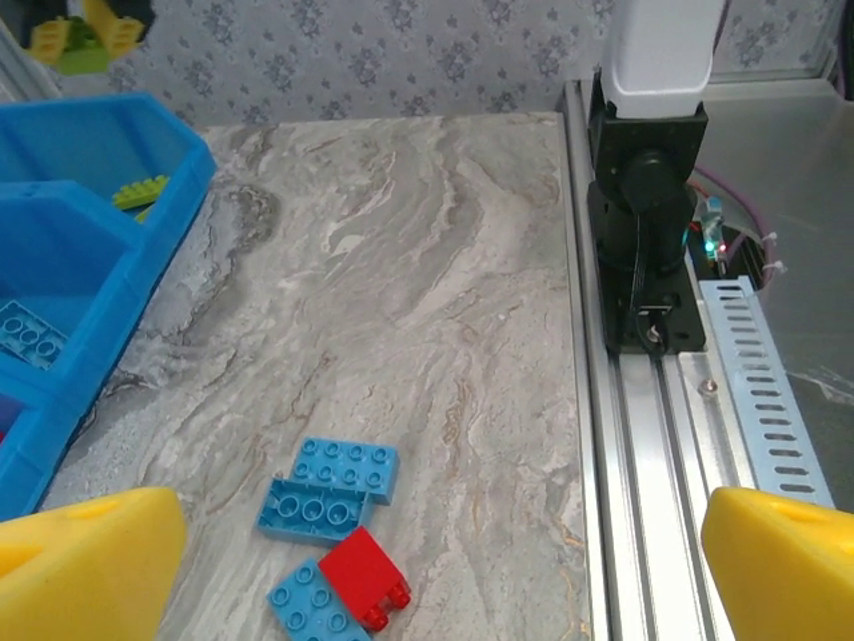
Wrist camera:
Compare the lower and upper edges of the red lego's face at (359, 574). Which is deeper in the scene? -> Upper
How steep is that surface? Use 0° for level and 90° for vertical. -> 1 degree
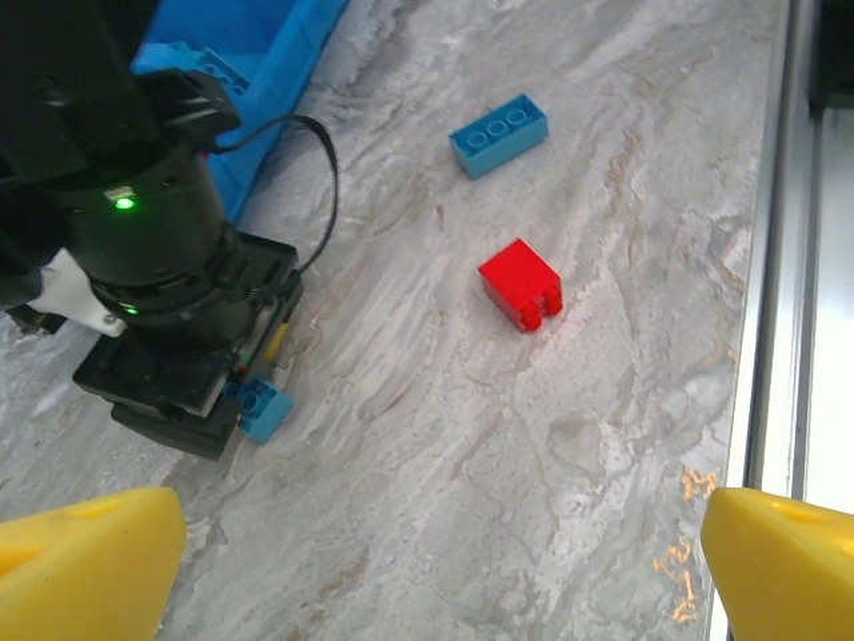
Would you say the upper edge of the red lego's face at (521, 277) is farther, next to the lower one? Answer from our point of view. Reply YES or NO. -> YES
